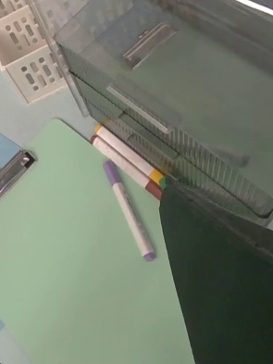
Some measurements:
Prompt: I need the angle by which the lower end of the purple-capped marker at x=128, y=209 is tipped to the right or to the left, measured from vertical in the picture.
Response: 25° to the right.

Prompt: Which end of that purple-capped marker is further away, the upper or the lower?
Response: The upper end.

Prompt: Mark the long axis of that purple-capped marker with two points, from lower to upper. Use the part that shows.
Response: x=151, y=260 and x=106, y=161

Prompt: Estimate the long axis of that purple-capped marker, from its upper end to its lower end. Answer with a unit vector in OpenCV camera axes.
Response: x=0.40, y=0.85, z=-0.35

